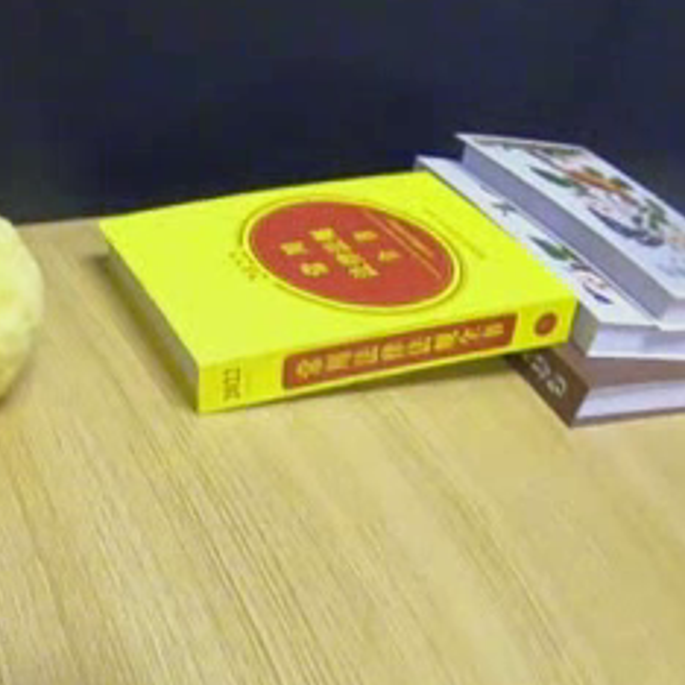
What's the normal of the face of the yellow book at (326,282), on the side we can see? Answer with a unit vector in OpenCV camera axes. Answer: [0.13, -0.76, -0.64]
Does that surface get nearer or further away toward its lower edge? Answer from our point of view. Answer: Nearer.
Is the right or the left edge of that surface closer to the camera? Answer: The left edge.
